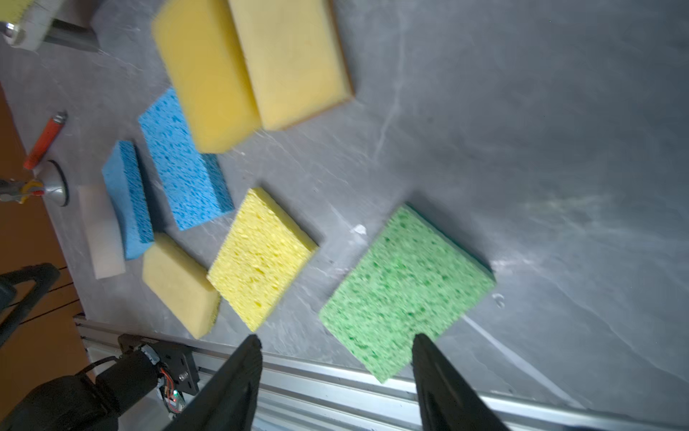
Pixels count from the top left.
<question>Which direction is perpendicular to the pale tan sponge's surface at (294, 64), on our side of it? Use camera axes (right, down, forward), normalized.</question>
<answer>x=-0.38, y=0.23, z=-0.89</answer>
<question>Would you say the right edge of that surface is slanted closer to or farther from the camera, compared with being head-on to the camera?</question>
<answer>closer to the camera</answer>
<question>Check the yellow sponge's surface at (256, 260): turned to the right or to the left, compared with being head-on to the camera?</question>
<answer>to the left</answer>
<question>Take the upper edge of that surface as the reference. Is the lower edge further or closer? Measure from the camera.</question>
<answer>further</answer>
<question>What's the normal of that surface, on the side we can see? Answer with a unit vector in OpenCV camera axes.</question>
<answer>x=-0.39, y=0.23, z=-0.89</answer>
